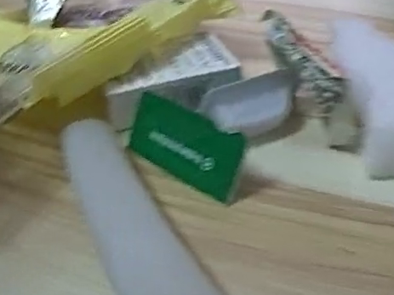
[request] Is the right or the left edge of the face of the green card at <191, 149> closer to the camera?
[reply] Right
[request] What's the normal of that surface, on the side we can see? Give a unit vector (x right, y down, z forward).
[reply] x=-0.59, y=0.00, z=-0.81
